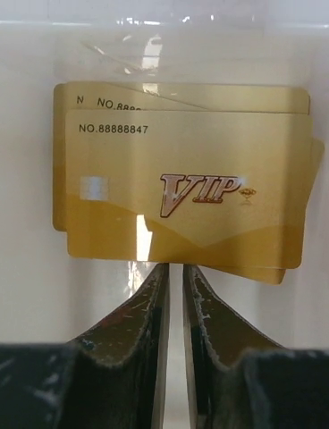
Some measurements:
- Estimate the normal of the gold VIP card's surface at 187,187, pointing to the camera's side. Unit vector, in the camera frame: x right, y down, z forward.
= (-0.07, 0.03, -1.00)
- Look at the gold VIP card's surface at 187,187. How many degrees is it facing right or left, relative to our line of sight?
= 0°
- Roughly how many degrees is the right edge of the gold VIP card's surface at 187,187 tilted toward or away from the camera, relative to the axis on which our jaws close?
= toward the camera by 1°
